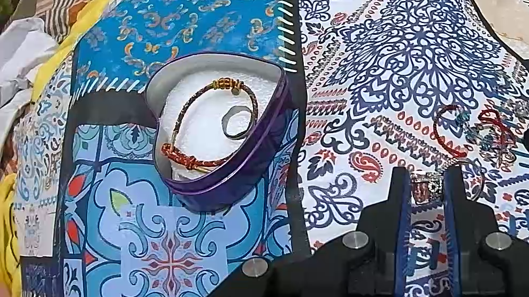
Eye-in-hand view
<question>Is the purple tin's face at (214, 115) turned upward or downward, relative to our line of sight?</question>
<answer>up</answer>
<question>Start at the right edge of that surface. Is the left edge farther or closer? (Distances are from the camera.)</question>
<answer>farther</answer>
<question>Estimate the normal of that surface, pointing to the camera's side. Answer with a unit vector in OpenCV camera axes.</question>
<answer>(-0.20, -0.47, -0.86)</answer>
